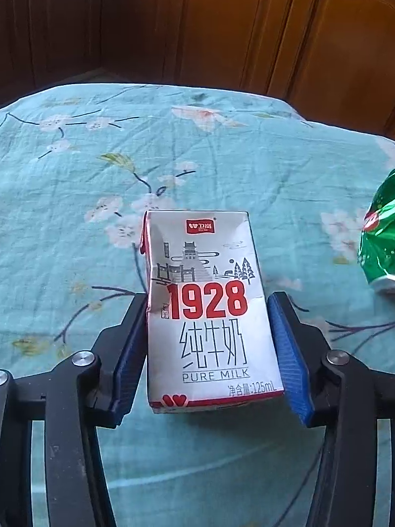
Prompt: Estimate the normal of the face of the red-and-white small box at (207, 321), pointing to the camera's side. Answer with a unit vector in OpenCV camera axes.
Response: [0.10, -0.51, -0.86]

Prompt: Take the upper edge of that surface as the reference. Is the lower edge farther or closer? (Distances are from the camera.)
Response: closer

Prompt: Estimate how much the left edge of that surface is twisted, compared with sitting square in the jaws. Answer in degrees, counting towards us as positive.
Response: 7

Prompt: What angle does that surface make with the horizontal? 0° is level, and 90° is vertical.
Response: 2 deg

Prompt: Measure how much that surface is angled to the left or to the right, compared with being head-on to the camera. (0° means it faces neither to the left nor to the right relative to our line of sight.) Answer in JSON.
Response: {"direction": "right", "degrees": 7}

